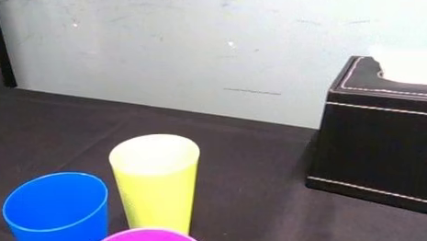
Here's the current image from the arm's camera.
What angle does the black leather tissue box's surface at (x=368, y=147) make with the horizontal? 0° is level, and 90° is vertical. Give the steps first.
Normal (right, down, forward): x=-0.39, y=0.35, z=-0.85
Up: x=0.03, y=-0.93, z=-0.37
Result: 89°.
